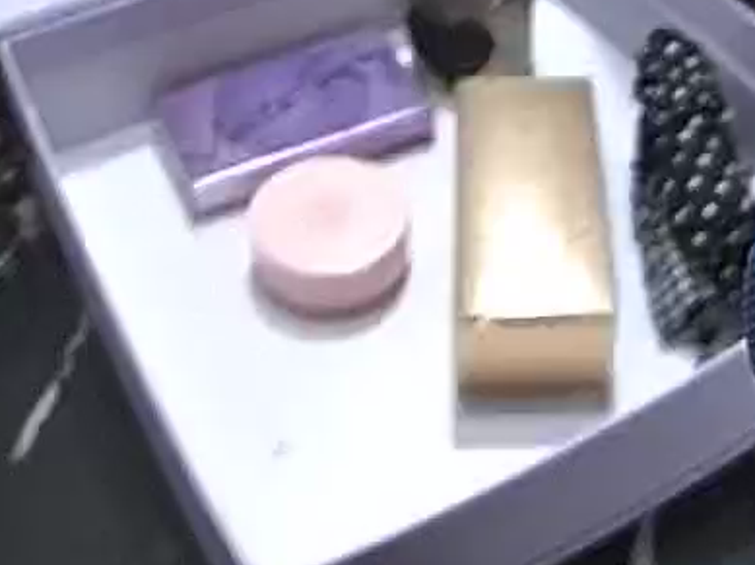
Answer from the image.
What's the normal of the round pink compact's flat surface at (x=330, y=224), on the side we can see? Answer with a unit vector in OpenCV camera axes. x=-0.05, y=-0.60, z=-0.80
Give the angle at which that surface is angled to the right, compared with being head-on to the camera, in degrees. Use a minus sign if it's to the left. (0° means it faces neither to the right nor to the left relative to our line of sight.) -6
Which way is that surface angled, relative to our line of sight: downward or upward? up
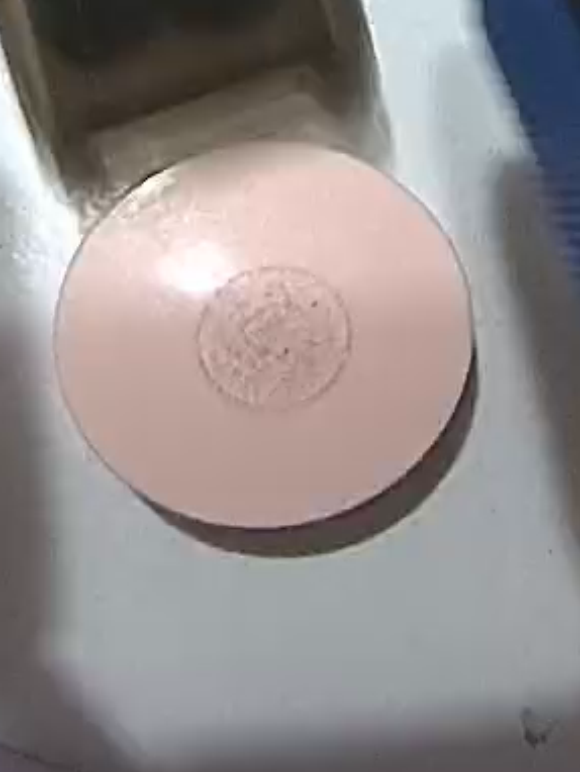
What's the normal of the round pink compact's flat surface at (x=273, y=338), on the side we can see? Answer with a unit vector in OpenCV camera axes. x=0.10, y=0.09, z=-0.99
